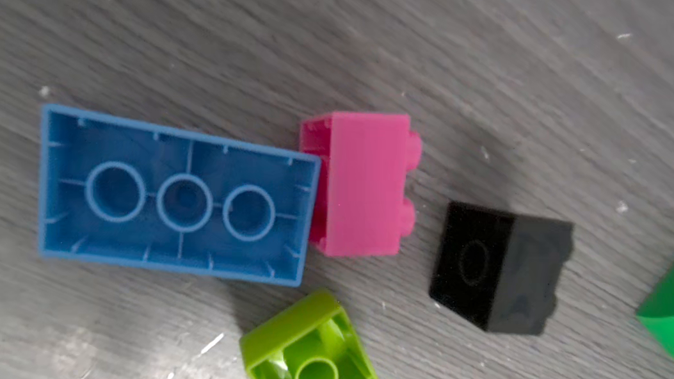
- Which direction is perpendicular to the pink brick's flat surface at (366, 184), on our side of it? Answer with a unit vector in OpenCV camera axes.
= (0.31, 0.09, -0.95)
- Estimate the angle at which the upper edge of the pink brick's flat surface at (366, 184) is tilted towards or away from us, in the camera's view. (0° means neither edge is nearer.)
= towards us by 5 degrees
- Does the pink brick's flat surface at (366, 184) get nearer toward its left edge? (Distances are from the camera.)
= yes
